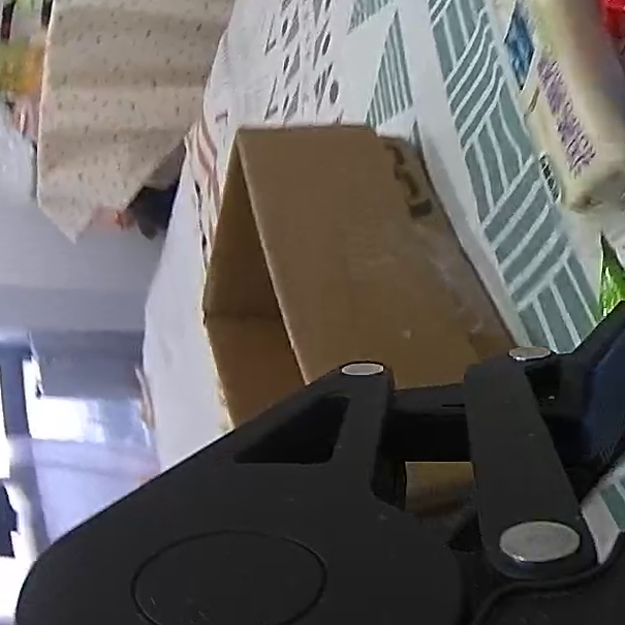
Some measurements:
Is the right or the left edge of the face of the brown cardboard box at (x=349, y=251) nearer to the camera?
The left edge.
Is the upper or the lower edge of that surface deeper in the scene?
The upper edge.
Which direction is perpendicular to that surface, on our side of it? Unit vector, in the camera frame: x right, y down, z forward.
(0.15, -0.60, -0.79)
